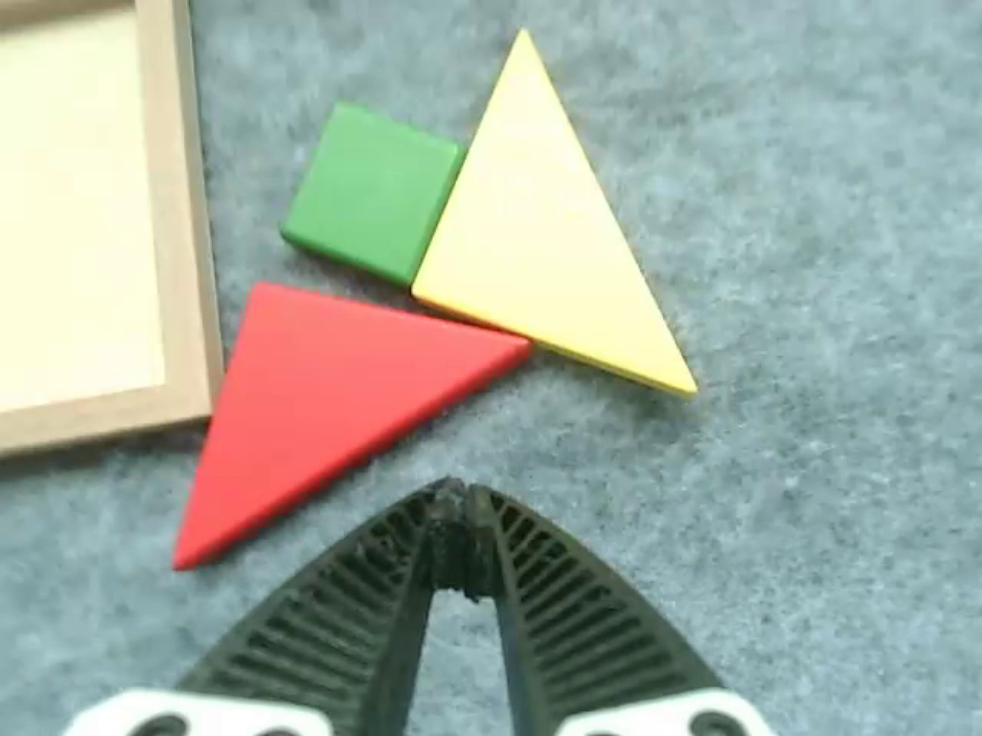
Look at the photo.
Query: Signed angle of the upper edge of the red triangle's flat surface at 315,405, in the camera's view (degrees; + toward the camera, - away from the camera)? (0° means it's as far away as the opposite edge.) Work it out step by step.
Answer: Normal (right, down, forward): (-0.12, -0.15, -0.98)
Result: -6
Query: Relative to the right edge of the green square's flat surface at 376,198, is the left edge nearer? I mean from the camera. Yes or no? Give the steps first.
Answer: Normal (right, down, forward): (-0.11, -0.10, -0.99)
Result: no
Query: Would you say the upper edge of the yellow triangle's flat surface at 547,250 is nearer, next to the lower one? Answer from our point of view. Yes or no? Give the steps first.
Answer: Normal (right, down, forward): (-0.14, -0.13, -0.98)
Result: no
